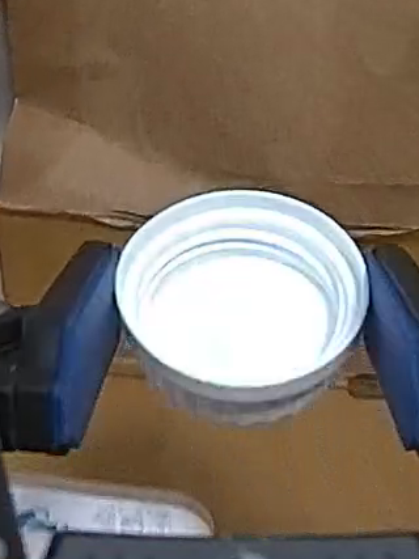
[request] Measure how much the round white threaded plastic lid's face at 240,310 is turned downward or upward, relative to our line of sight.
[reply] Upward by 26°.
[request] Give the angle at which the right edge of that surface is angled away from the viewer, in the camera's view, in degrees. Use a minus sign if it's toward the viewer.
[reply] 4
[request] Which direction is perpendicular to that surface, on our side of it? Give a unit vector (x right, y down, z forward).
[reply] (0.04, -0.46, -0.89)
